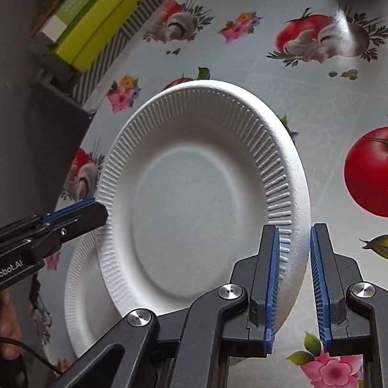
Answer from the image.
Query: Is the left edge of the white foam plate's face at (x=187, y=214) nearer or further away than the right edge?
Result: Further away
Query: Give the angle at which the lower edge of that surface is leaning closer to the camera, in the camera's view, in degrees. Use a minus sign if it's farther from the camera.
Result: 6
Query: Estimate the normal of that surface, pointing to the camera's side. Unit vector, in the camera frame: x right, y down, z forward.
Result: [-0.67, -0.14, -0.73]
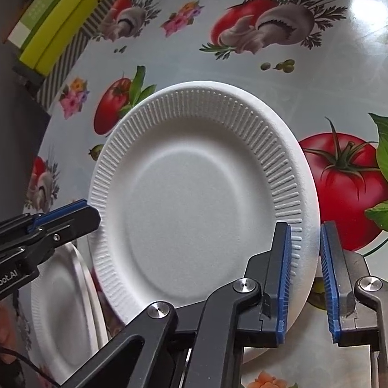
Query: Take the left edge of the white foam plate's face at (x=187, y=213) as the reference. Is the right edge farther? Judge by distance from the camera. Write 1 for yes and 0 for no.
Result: 0
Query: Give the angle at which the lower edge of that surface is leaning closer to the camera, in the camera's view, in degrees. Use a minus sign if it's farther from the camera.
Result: 7
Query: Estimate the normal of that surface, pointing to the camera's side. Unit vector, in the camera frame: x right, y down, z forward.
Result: [-0.57, -0.16, -0.80]
